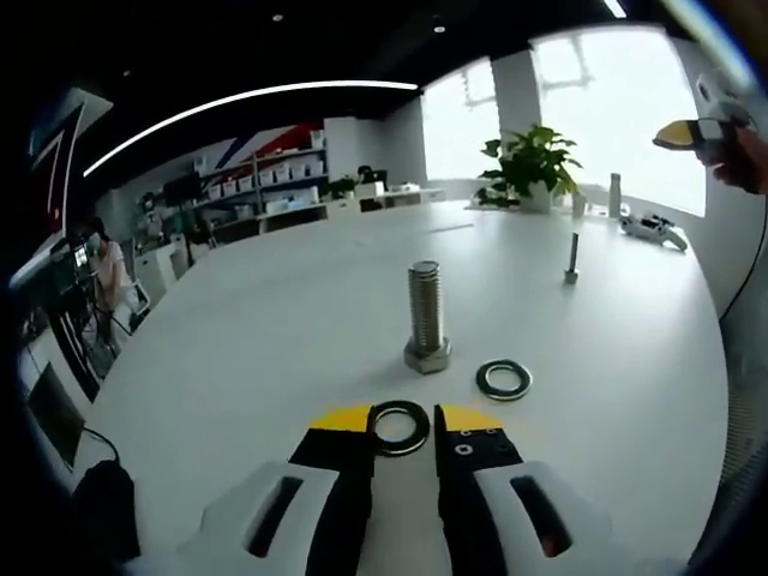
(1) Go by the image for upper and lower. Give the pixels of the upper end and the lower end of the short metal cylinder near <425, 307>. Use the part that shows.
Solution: <421, 261> and <429, 352>
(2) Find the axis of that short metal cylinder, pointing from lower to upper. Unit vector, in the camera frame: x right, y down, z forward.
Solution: [-0.15, -0.92, -0.37]
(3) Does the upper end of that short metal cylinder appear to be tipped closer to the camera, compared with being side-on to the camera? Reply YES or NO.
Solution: YES
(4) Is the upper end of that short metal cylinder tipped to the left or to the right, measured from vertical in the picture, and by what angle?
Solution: 5° left.
